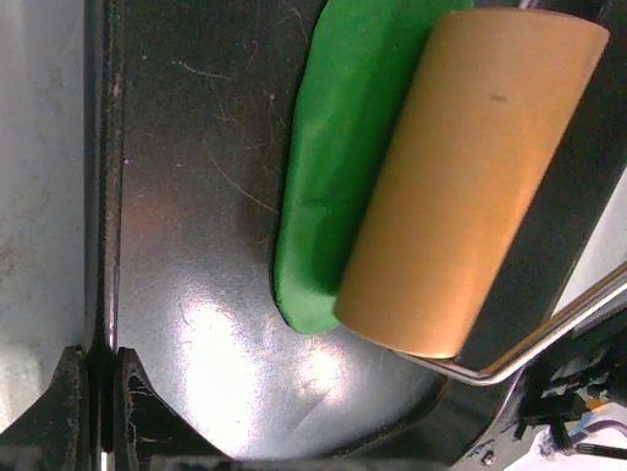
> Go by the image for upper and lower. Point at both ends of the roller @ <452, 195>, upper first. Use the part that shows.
<524, 9> and <393, 349>
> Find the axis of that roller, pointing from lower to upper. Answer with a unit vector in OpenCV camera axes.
x=0.25, y=-0.95, z=-0.20
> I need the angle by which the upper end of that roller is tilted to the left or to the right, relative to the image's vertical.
21 degrees to the right
